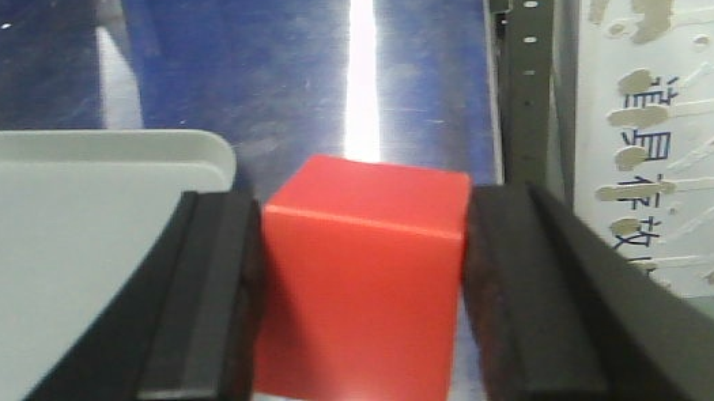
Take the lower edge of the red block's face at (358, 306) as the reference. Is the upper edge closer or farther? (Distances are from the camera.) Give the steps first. Normal (right, down, forward): x=-0.15, y=0.46, z=-0.88
Result: closer
